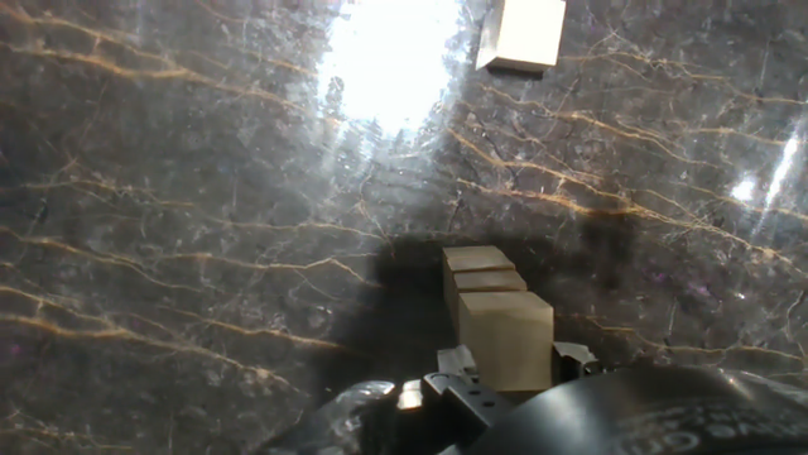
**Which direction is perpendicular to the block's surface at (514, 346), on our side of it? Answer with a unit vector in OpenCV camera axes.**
x=-0.06, y=0.00, z=-1.00

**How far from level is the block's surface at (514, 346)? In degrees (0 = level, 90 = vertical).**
9 deg

